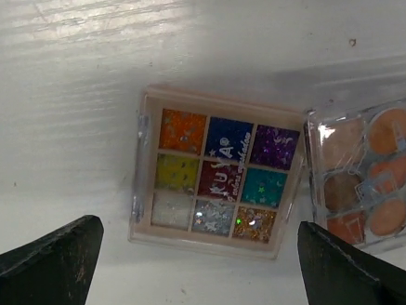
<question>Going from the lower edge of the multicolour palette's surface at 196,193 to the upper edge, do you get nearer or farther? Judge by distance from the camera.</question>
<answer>nearer</answer>
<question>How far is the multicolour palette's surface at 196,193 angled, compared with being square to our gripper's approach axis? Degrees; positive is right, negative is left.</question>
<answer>-4</answer>
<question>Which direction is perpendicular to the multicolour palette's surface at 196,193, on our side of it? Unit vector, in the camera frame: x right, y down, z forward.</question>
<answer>[-0.09, 0.40, -0.91]</answer>
